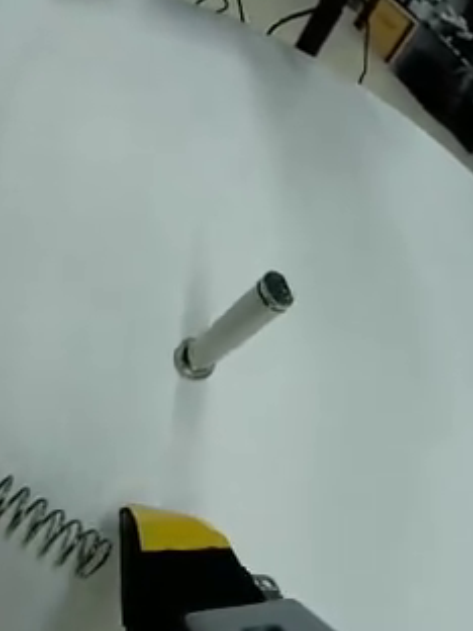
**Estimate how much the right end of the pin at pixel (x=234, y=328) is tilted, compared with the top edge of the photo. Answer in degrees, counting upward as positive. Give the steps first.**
Ends: right (x=289, y=282); left (x=177, y=371)
Result: 39

